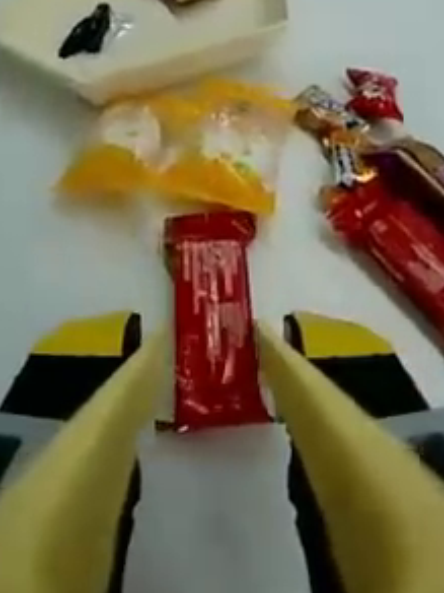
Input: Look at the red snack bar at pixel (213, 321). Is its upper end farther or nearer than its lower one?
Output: farther
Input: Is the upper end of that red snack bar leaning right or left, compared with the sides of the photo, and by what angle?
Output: 5° left
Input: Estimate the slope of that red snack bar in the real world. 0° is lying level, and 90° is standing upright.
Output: 6°
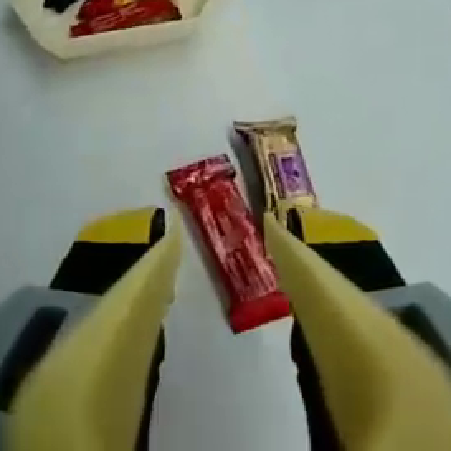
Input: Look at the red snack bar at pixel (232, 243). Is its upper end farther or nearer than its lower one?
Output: farther
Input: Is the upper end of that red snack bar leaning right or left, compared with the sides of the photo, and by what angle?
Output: 24° left
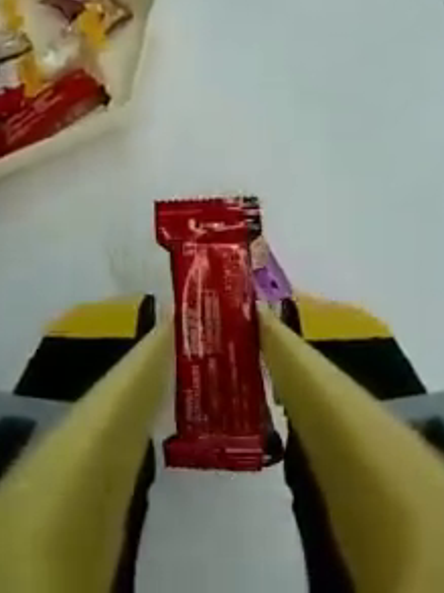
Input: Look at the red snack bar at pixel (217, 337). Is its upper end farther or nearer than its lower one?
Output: farther
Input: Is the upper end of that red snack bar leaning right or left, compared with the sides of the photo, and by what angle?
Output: 6° left
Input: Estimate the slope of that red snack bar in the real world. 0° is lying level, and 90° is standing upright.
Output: 4°
